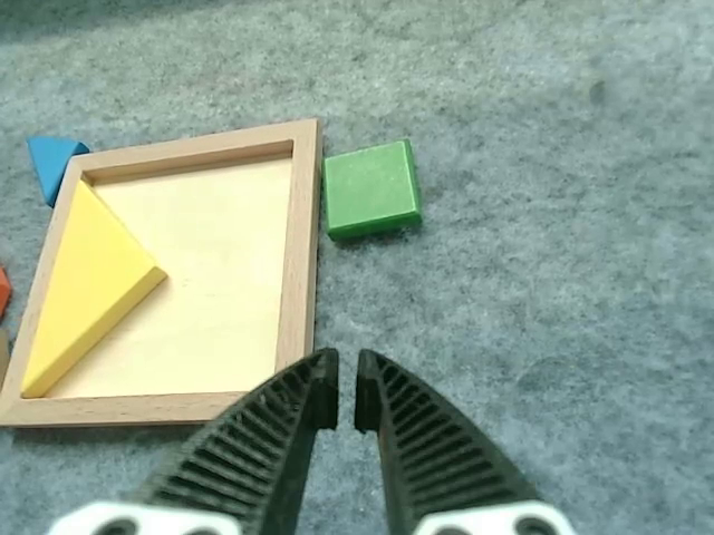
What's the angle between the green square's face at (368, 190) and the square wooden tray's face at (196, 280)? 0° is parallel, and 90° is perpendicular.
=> 2 degrees
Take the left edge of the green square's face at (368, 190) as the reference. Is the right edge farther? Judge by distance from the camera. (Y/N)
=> N
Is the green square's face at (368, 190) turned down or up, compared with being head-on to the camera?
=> up
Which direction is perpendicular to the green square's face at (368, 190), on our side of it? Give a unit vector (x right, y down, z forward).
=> x=-0.27, y=-0.39, z=-0.88
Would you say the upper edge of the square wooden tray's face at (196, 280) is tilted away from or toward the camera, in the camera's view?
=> away
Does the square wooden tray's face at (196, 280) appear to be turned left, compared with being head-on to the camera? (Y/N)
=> Y
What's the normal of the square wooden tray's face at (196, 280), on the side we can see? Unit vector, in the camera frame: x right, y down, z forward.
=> x=-0.24, y=-0.40, z=-0.88
